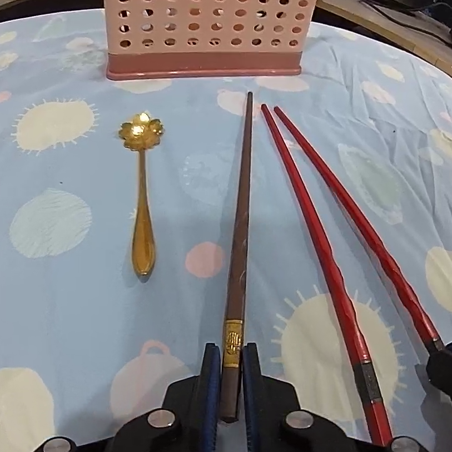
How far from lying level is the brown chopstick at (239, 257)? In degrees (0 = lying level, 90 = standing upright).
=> 3 degrees
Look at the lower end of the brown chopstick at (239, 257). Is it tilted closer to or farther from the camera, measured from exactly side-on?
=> closer to the camera
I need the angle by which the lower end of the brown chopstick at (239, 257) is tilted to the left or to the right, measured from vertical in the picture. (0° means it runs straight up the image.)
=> 4 degrees to the left
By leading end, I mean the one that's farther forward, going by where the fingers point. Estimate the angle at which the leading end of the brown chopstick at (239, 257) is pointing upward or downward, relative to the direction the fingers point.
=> 38 degrees upward
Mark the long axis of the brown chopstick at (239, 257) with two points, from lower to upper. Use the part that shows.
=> (226, 422) and (250, 92)
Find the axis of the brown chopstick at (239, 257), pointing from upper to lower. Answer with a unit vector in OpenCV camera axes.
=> x=-0.08, y=0.73, z=-0.68
